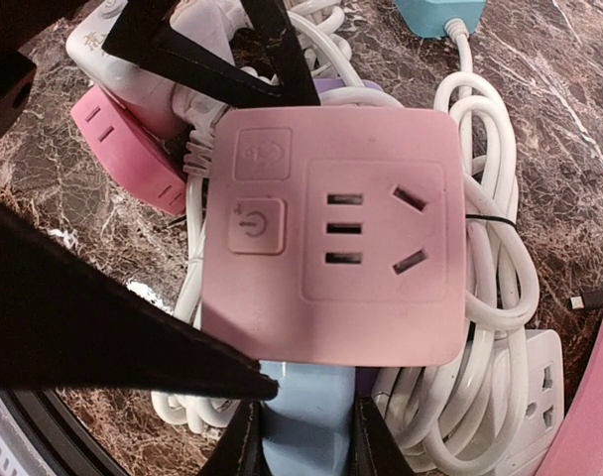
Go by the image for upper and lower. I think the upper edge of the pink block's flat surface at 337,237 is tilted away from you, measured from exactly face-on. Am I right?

Yes

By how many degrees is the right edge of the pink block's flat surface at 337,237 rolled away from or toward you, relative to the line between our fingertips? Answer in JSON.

{"direction": "toward", "degrees": 6}

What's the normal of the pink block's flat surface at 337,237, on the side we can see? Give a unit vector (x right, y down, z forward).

(-0.13, -0.15, -0.98)

